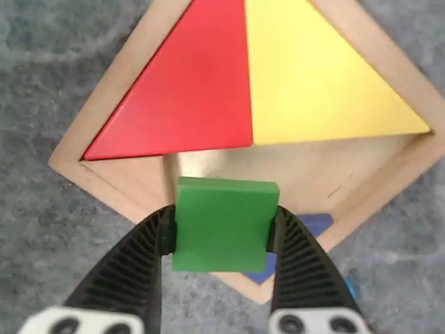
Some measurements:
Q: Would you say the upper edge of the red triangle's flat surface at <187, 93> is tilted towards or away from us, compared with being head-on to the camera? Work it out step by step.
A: Normal (right, down, forward): x=-0.03, y=0.38, z=-0.92
Result: Towards us
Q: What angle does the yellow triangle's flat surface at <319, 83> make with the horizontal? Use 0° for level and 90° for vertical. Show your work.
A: Normal (right, down, forward): x=-0.02, y=0.37, z=-0.93
Up: x=-0.02, y=0.38, z=-0.93
Result: 1°
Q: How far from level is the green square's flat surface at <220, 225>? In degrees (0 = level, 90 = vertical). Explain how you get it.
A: Normal (right, down, forward): x=0.05, y=0.39, z=-0.92
Up: x=-0.02, y=0.38, z=-0.93
Result: 4°
